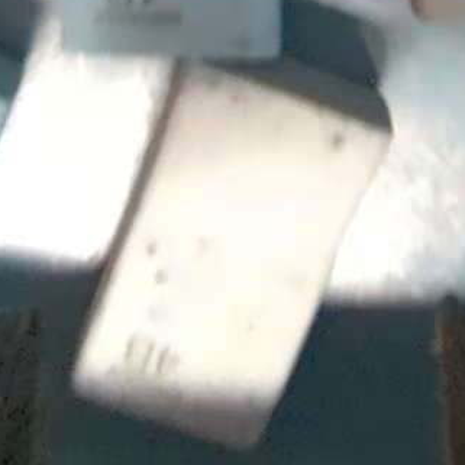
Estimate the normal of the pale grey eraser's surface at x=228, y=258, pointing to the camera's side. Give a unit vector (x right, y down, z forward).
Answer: (-0.02, 0.60, -0.80)
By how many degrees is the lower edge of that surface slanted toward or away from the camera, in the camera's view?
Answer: away by 38°
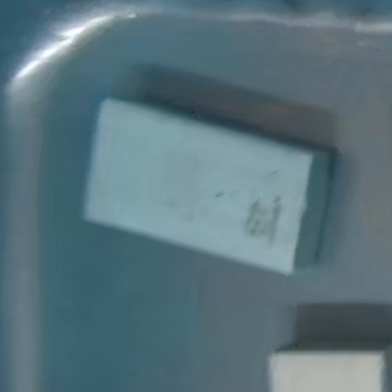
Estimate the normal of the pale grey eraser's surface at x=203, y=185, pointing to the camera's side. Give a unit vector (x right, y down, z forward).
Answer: (-0.60, 0.09, -0.79)
